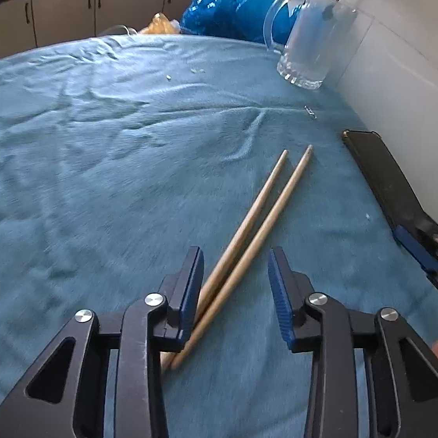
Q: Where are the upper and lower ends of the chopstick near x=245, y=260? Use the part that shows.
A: x=312, y=145 and x=171, y=368
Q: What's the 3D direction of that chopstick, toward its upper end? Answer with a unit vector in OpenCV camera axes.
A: x=0.54, y=-0.70, z=0.46
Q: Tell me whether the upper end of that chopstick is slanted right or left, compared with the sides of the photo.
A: Right
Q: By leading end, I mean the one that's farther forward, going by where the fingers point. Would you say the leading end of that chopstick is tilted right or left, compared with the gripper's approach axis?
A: Right
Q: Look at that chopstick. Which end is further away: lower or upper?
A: Upper
